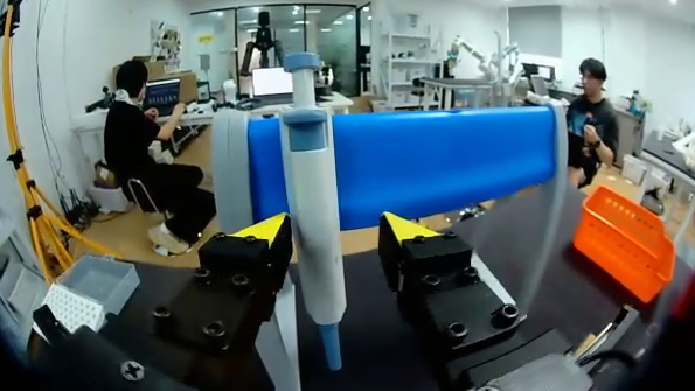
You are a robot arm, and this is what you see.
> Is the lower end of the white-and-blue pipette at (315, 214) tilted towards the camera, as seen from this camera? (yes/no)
No
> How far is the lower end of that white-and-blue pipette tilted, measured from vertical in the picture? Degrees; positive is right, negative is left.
7
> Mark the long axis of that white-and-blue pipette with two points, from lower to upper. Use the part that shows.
(337, 370) and (300, 52)
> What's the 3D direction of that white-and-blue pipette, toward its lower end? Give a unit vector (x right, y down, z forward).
[0.08, 0.96, 0.28]
